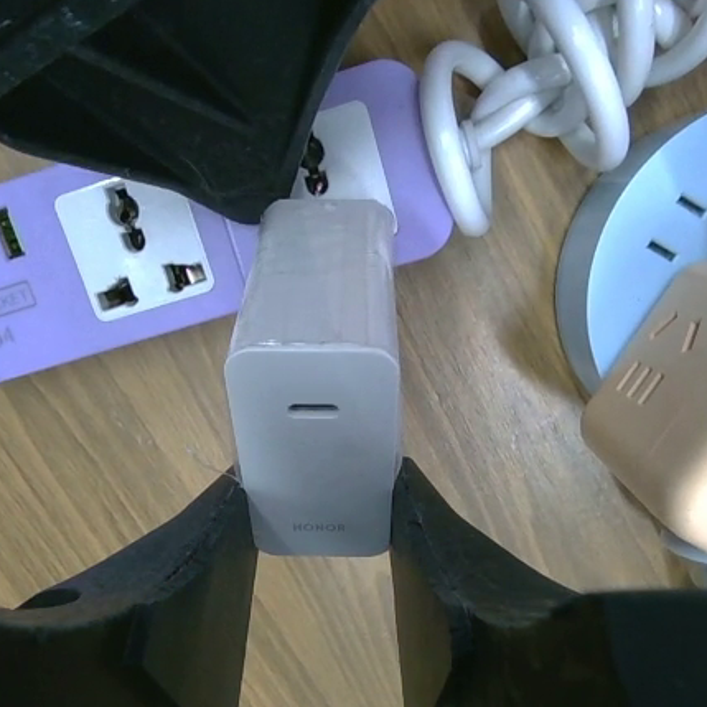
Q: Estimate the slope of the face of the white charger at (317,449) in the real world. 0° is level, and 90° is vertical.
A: 20 degrees.
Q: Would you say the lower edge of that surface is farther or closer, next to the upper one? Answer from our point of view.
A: Farther.
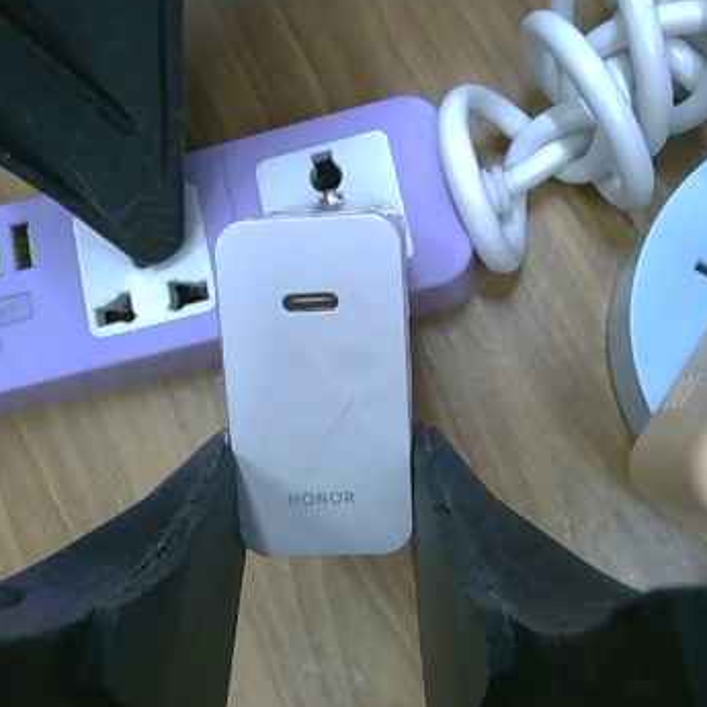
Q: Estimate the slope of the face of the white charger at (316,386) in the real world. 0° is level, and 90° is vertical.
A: 19 degrees.
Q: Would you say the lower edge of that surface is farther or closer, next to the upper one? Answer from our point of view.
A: Farther.
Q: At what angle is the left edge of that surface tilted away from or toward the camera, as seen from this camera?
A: Away by 3 degrees.
